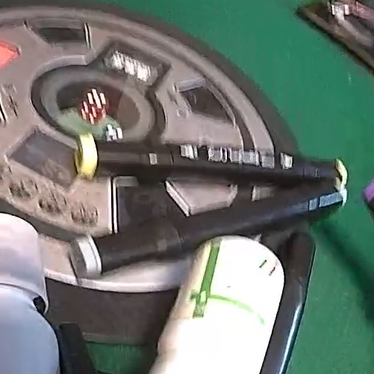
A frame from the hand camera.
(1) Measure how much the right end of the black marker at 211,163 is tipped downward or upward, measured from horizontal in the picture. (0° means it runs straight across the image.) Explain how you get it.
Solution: Ends: right 346,174; left 74,157
Result: 4 degrees down.
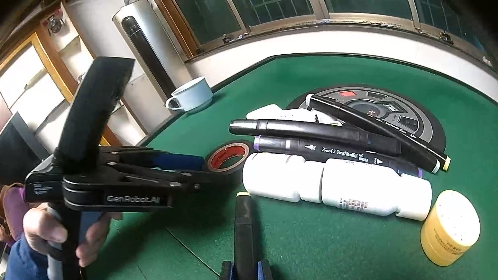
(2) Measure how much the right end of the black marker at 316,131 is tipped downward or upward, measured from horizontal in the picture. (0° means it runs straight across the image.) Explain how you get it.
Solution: Ends: right 401,149; left 229,126
Result: 8 degrees down.
